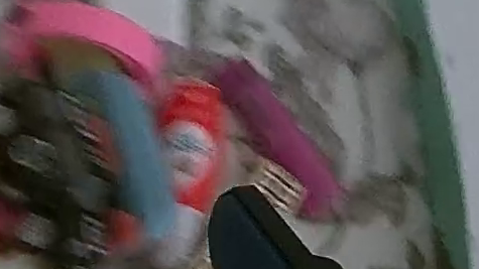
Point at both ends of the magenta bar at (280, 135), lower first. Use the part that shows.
(335, 209) and (222, 62)
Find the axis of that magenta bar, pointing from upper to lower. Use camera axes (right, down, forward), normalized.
(0.63, 0.77, -0.09)
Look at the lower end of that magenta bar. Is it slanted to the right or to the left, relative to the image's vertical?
to the right
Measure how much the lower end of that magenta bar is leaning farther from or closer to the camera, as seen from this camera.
closer to the camera by 3 degrees
